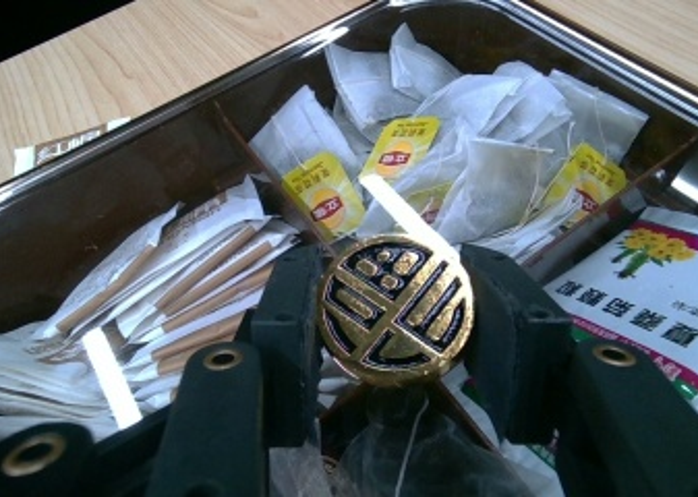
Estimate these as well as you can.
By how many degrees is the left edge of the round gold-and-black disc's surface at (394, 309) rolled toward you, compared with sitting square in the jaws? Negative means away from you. -4
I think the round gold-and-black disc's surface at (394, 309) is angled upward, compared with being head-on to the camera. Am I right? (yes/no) yes
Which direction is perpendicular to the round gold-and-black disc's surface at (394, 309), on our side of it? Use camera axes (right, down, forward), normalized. x=-0.06, y=-0.51, z=-0.86
